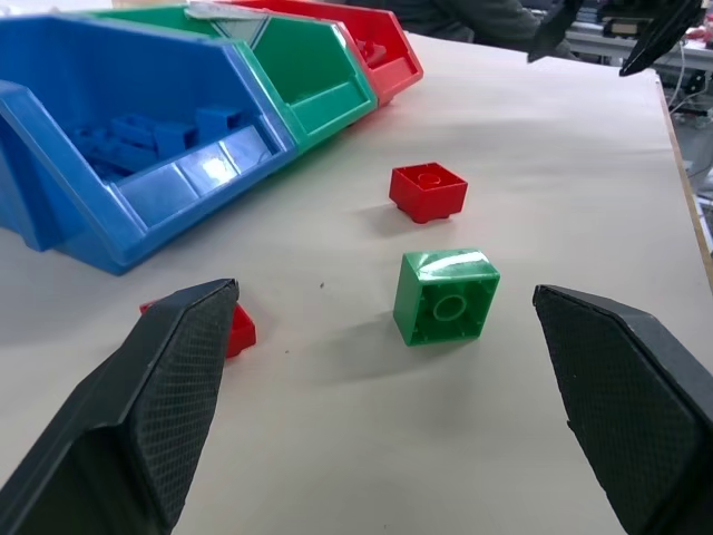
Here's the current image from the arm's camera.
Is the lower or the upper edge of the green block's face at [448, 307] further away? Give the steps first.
Normal (right, down, forward): x=0.24, y=0.59, z=-0.77
Result: The lower edge.
